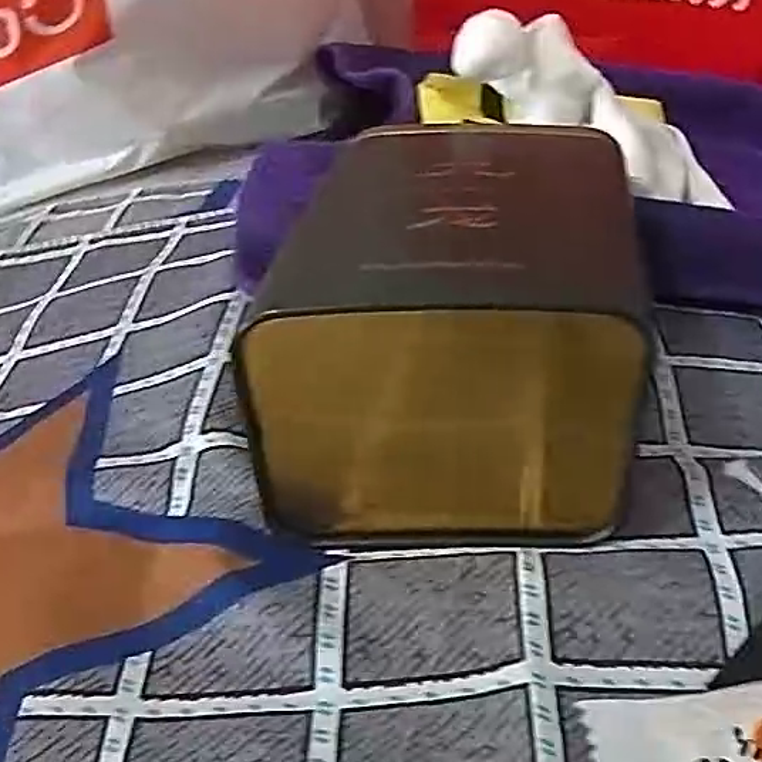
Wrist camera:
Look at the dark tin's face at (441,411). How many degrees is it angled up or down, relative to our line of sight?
down by 37 deg

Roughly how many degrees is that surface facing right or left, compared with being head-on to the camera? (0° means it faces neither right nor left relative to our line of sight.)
left by 5 deg

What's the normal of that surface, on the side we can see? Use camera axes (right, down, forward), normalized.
(-0.12, 0.57, -0.81)

